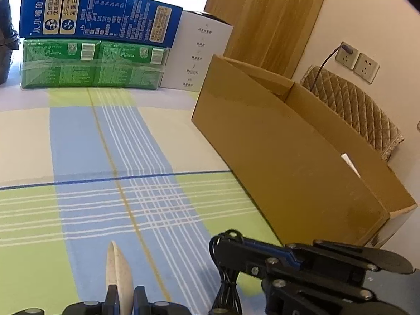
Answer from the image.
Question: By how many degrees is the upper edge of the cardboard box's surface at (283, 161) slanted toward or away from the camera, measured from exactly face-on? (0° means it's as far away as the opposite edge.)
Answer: 0 degrees

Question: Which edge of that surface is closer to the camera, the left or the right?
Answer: The right edge

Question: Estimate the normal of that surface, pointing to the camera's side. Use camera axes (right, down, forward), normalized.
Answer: (-0.82, 0.02, -0.58)

